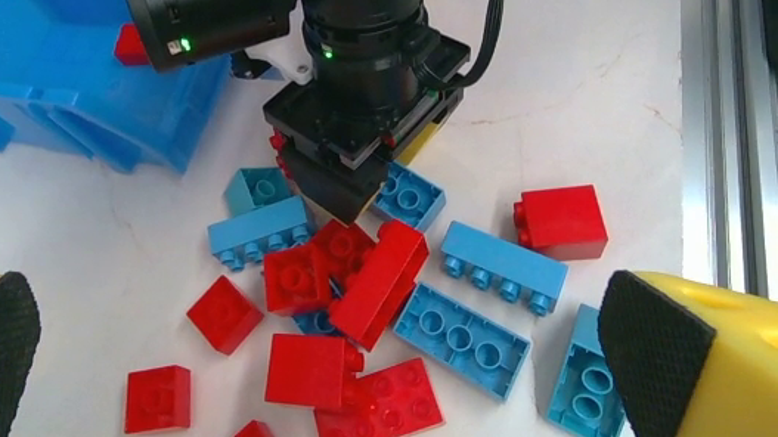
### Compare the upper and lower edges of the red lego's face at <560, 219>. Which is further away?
Upper

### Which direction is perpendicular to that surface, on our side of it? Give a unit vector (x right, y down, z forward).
(-0.14, -0.34, -0.93)

